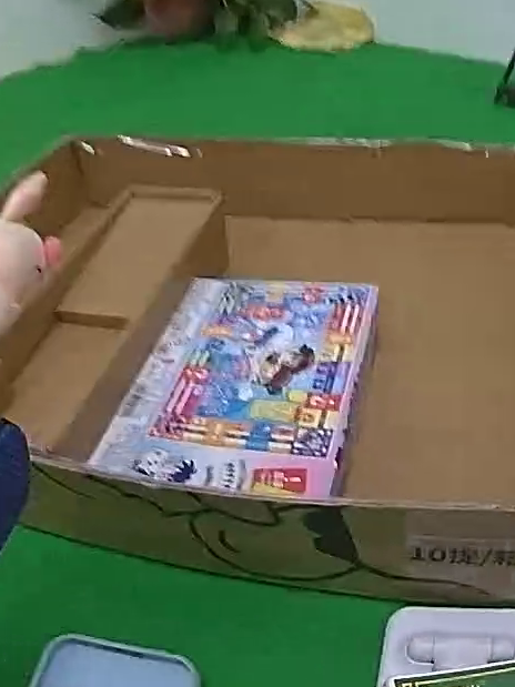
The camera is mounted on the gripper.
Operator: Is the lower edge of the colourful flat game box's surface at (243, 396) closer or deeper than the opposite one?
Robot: Closer
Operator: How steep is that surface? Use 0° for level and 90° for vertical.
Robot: 1 deg
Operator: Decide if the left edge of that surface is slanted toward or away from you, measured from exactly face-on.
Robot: Away
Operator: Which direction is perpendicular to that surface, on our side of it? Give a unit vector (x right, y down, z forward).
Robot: x=-0.13, y=-0.76, z=-0.63
